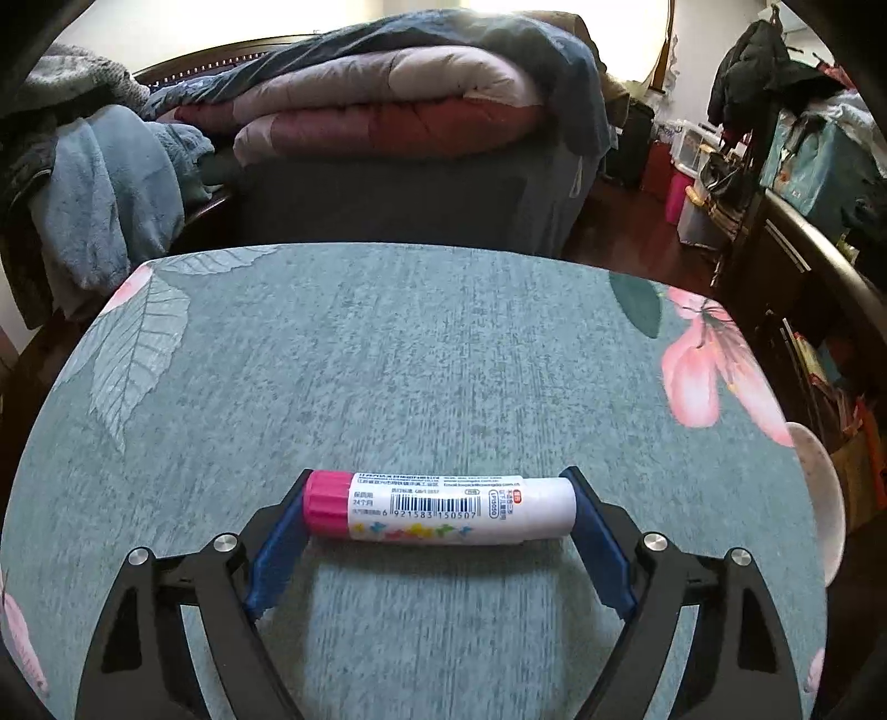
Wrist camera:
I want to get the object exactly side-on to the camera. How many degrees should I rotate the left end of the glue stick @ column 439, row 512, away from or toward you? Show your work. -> Ends: left column 303, row 499; right column 576, row 511
Axis, right to left (right, down, forward): [-1.00, -0.07, -0.05]
Result: turn it 4 deg away from me
